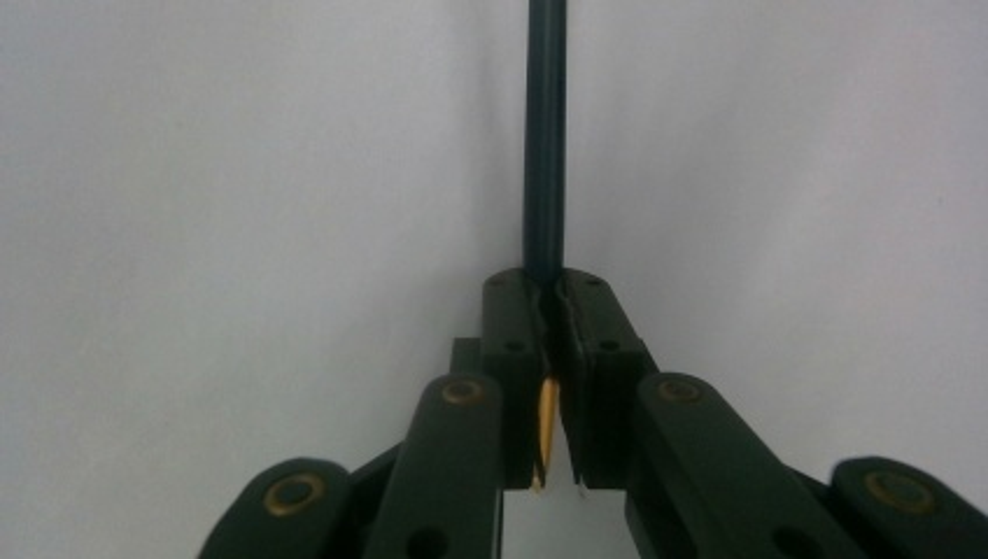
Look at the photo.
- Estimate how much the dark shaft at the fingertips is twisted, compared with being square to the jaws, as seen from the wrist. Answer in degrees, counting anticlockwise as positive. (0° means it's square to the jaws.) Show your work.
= Ends: upper (547, 0); lower (542, 285)
Axis, lower to upper (right, down, forward): x=0.01, y=-1.00, z=-0.08
Fingers: x=0.00, y=-0.30, z=0.95
Result: -1
